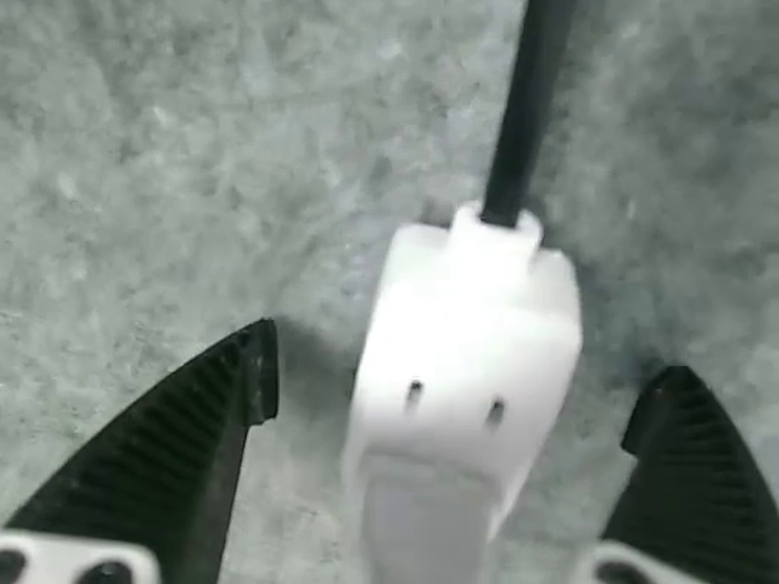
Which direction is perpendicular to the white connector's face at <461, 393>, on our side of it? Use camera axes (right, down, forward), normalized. (-0.12, 0.49, -0.86)
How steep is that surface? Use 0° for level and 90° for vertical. 5 degrees.
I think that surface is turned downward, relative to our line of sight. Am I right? Yes.
